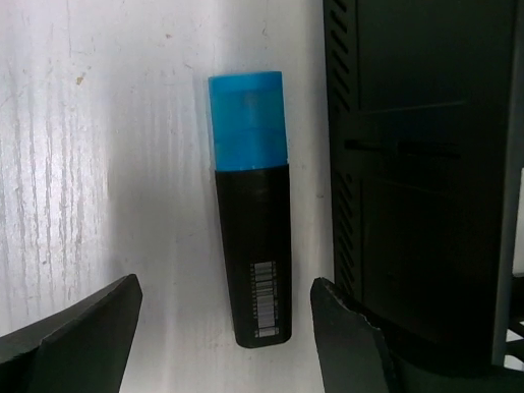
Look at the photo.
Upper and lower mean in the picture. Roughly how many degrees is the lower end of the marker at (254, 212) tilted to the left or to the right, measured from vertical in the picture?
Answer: 5 degrees right
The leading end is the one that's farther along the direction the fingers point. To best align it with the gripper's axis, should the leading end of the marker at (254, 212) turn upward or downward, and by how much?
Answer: turn it 58 degrees down
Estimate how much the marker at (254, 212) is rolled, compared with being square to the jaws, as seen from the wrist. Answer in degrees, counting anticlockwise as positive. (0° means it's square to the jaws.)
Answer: 7
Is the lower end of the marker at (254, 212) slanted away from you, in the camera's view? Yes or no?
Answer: yes
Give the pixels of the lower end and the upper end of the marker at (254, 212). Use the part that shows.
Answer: (266, 347) and (241, 73)
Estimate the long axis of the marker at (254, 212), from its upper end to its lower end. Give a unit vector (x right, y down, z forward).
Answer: [0.08, 0.97, 0.22]
